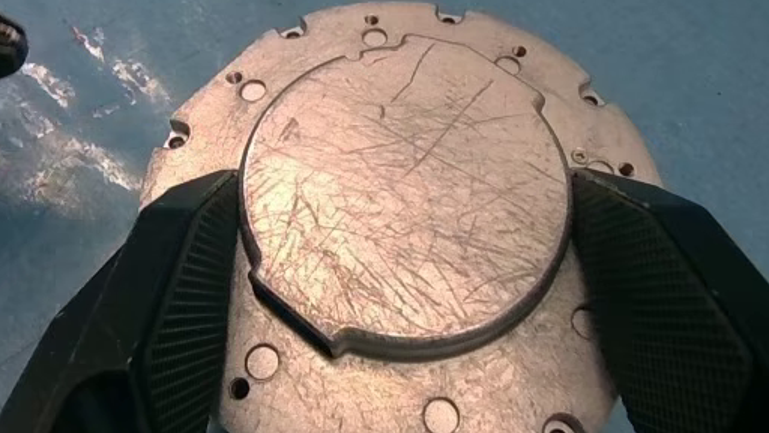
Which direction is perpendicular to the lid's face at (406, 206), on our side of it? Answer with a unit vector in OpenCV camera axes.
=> [0.06, -0.43, -0.90]
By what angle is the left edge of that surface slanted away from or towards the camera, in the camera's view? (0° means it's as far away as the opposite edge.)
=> 6° towards
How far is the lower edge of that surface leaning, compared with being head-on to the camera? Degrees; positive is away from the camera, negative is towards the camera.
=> -26
